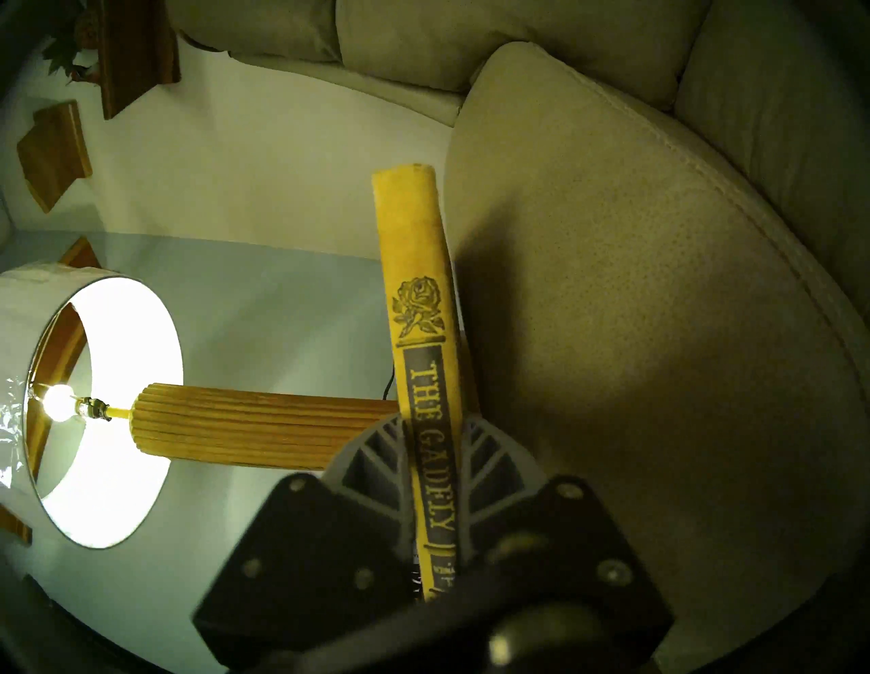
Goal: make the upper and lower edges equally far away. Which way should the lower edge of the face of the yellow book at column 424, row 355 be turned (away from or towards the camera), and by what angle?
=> Turn it 3 degrees towards the camera.
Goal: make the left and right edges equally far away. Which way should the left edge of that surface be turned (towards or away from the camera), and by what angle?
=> Turn it 6 degrees towards the camera.
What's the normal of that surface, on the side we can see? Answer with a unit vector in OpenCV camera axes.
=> x=-0.07, y=0.00, z=-1.00
